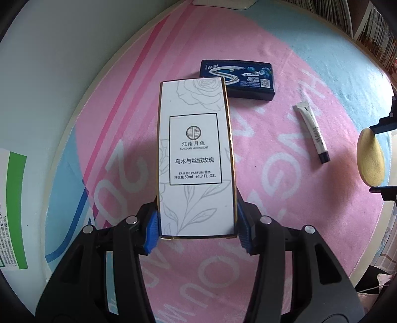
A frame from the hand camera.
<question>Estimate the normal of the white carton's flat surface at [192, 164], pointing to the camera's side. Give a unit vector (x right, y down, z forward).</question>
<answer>[-0.11, -0.17, -0.98]</answer>
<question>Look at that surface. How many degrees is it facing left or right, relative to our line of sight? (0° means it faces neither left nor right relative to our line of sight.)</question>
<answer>8° left</answer>
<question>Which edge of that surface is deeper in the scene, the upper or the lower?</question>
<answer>the upper edge</answer>
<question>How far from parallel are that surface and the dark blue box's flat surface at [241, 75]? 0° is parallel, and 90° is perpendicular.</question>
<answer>8°</answer>
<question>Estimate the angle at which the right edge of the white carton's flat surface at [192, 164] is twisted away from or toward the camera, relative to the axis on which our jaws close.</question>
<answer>7° toward the camera</answer>
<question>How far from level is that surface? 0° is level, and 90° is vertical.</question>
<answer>6°</answer>
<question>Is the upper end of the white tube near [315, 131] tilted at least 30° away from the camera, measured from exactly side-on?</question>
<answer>no</answer>
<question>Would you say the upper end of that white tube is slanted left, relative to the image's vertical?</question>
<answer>yes</answer>
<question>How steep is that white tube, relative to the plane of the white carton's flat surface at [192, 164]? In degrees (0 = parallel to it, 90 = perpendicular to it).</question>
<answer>4°</answer>
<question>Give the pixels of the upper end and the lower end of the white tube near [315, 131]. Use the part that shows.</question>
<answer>[301, 101] and [325, 162]</answer>
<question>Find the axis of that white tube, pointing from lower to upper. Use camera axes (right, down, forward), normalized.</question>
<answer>[-0.17, -0.95, 0.26]</answer>
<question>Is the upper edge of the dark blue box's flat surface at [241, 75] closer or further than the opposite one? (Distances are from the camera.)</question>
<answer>further</answer>
